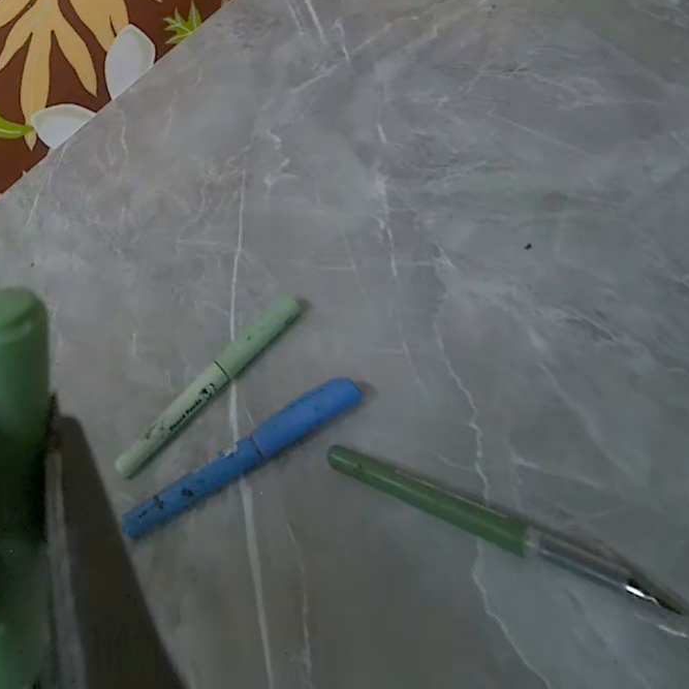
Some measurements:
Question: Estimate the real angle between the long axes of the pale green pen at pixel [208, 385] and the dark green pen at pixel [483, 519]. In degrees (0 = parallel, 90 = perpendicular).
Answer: 68°

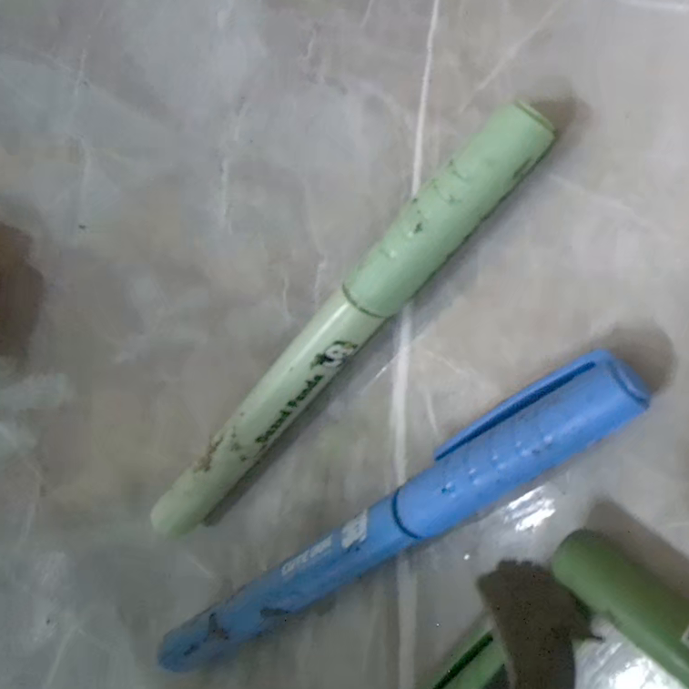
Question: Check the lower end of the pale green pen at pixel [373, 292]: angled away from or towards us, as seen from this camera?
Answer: Away

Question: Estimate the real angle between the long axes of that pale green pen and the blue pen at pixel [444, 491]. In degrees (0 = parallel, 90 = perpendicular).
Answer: 12°

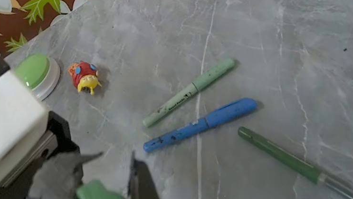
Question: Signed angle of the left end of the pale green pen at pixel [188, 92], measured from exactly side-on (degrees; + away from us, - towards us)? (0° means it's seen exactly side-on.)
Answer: -6

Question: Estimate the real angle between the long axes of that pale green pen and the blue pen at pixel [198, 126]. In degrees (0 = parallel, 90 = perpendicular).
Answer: 13°

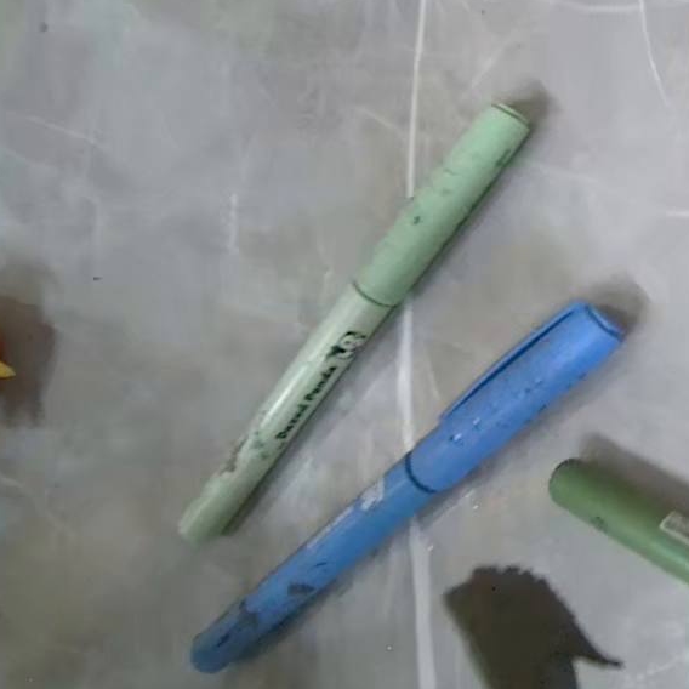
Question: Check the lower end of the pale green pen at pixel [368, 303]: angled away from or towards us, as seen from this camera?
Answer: Away

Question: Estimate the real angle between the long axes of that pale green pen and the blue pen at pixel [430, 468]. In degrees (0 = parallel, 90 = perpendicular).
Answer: 11°

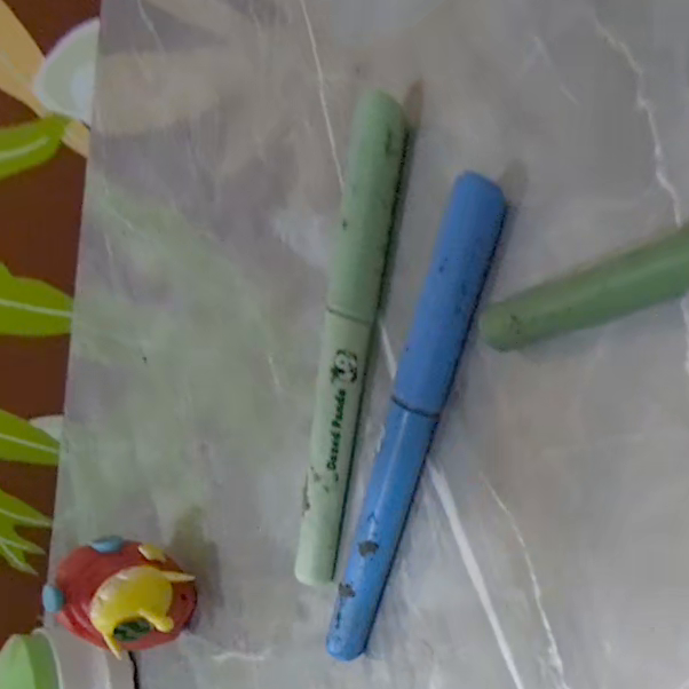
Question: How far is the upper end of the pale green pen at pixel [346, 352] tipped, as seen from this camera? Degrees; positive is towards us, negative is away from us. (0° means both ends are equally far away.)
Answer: 3

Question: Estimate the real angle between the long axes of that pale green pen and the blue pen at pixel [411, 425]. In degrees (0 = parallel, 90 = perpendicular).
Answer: 13°

